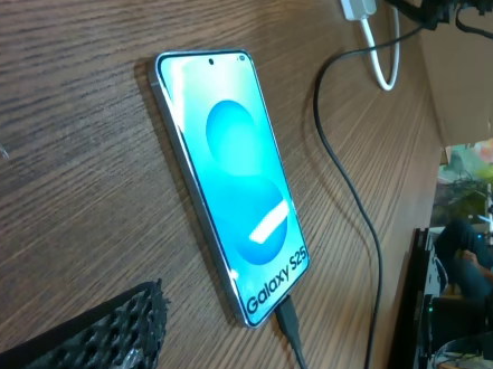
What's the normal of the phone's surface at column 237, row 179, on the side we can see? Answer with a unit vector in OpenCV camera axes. x=0.74, y=-0.10, z=-0.66
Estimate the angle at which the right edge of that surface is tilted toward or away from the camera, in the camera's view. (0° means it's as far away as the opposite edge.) 47 degrees away from the camera.
